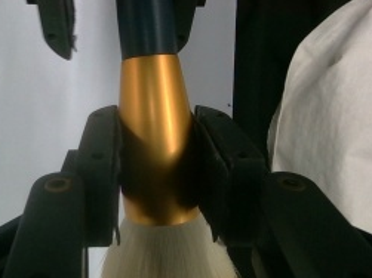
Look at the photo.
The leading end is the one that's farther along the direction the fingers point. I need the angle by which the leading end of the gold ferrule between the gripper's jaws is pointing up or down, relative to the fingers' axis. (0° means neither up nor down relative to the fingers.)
up by 68 degrees
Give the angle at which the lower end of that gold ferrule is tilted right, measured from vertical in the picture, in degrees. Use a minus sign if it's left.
2
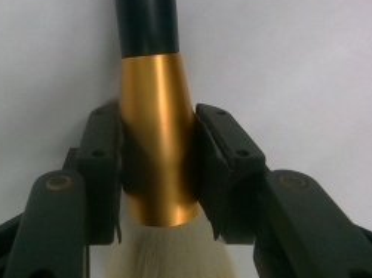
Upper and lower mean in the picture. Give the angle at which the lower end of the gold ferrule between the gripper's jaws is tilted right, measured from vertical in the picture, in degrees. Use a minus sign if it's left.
3
